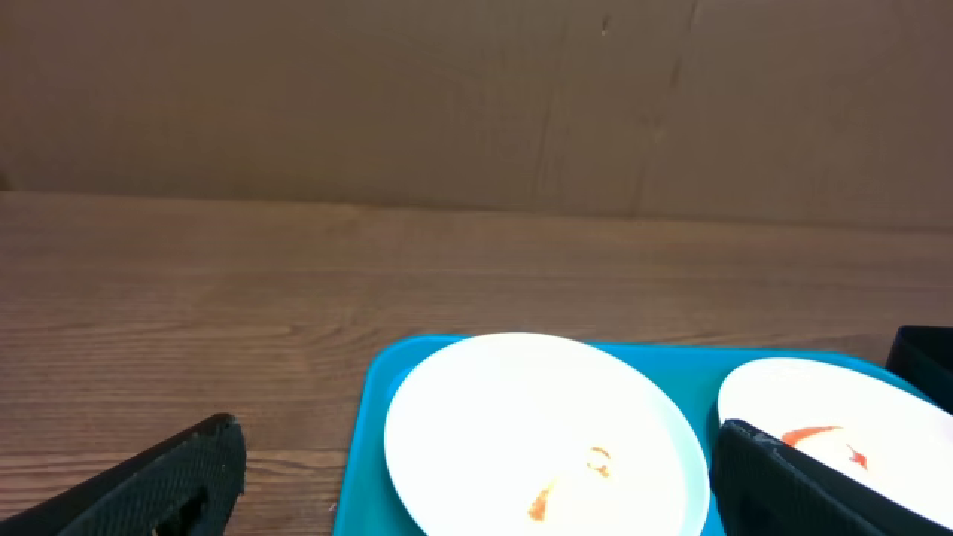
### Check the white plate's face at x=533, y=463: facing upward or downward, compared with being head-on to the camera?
Up

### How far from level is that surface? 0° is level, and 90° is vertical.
1°

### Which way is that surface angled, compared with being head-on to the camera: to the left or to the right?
Right

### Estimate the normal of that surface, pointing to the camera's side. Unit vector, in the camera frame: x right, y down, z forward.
x=0.10, y=-0.86, z=-0.50

